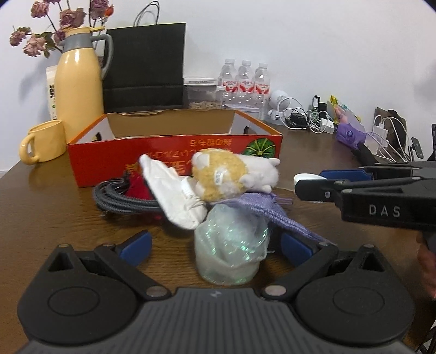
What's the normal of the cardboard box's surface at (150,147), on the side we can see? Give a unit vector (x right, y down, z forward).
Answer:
[0.25, 0.52, -0.82]
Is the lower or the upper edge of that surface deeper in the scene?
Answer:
Lower
